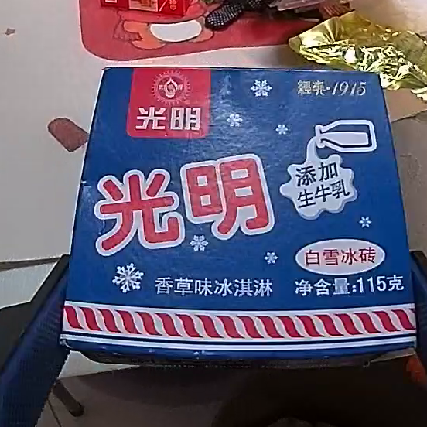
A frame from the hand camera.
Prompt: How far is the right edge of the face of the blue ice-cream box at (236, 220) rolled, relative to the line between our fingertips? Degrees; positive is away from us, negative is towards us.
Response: 0

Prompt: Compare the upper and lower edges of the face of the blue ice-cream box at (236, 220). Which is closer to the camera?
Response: the lower edge

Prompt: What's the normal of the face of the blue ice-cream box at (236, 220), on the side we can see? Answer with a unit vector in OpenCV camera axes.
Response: x=-0.03, y=-0.39, z=-0.92

